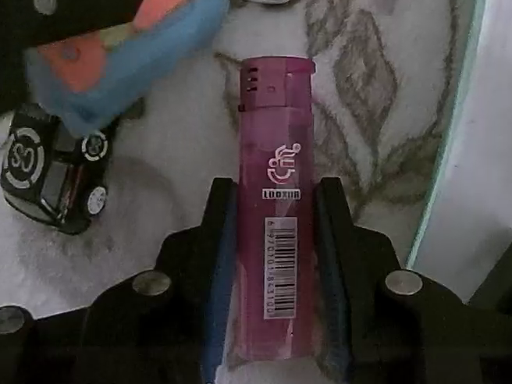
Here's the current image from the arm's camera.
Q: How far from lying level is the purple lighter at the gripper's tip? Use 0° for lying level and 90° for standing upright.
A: 3°
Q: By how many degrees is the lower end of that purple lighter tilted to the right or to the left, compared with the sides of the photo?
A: right by 1°
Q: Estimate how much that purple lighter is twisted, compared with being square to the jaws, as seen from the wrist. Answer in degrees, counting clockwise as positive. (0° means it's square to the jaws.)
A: -1
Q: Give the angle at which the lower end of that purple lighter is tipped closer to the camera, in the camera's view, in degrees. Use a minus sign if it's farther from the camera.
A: 0
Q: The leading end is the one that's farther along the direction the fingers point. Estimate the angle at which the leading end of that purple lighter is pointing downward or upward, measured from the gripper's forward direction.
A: up by 58°
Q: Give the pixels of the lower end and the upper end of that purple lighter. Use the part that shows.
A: column 277, row 360 and column 271, row 56
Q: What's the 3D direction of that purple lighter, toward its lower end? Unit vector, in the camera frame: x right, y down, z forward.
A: (0.01, 1.00, -0.04)
